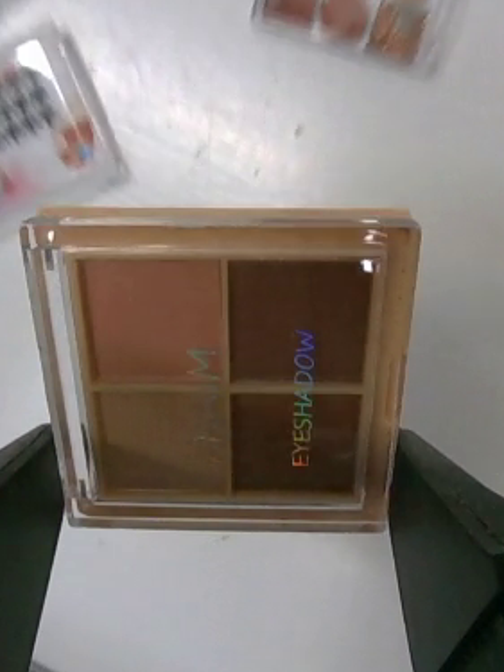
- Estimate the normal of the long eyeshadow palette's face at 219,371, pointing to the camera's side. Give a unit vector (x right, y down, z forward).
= (-0.03, 0.43, -0.90)
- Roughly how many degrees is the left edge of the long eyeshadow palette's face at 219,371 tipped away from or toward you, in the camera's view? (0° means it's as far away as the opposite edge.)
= 5° away
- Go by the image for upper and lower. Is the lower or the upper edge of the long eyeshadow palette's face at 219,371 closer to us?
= upper
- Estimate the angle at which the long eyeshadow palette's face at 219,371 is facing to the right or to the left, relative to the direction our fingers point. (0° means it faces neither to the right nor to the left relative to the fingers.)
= 1° left
